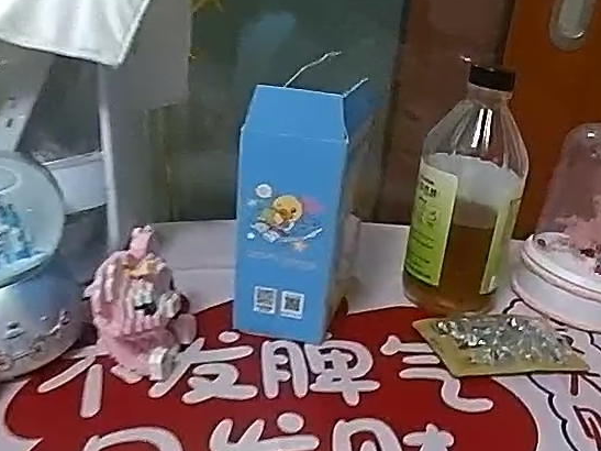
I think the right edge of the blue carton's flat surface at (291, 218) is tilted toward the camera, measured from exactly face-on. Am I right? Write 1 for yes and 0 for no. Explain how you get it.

Normal (right, down, forward): x=-0.26, y=0.35, z=-0.90
Result: 1

